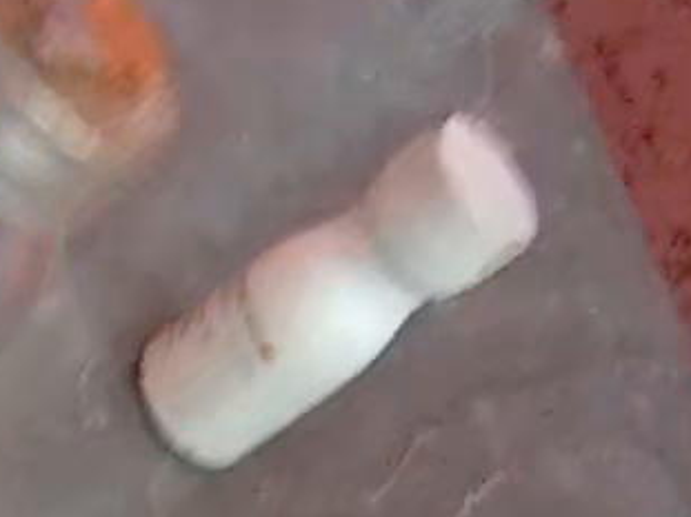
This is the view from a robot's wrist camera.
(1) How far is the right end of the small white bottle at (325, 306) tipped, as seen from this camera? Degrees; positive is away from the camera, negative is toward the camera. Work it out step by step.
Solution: Ends: right (517, 159); left (158, 433)
Axis, left to right (right, down, forward): x=0.76, y=-0.57, z=-0.31
Result: -19
